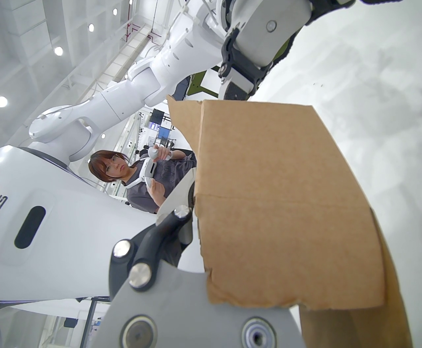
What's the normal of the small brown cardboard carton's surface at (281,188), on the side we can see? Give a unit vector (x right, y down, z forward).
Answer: x=0.04, y=-0.57, z=-0.82
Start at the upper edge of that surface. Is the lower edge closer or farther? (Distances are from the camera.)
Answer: Closer.
